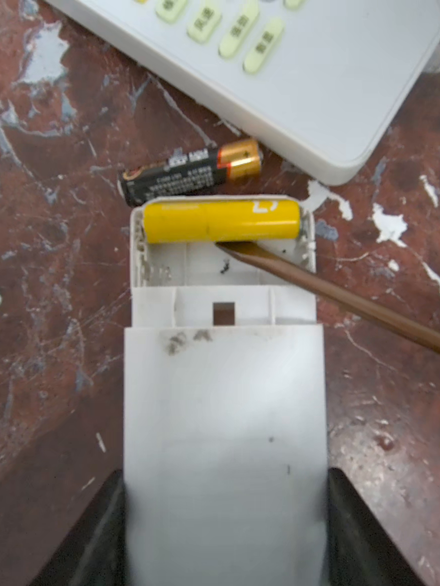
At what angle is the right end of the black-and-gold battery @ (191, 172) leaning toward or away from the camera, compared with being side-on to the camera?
6° toward
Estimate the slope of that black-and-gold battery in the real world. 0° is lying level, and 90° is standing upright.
3°
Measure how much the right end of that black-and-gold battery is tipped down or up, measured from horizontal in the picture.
15° up
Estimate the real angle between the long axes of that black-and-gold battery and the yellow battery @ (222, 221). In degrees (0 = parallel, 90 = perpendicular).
12°
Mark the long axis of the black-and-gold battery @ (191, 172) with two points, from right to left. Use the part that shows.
(262, 153) and (120, 192)
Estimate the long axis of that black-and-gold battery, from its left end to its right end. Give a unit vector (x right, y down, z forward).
[0.97, -0.22, -0.10]
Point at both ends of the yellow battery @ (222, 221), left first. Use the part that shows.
(143, 223) and (300, 220)
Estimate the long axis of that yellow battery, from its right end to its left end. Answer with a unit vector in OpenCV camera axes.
[-1.00, 0.02, 0.03]
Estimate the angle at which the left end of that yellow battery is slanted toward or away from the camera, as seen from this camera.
1° away
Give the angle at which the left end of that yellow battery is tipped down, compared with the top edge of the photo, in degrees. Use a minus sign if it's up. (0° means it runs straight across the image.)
1
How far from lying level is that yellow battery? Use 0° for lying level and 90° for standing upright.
2°
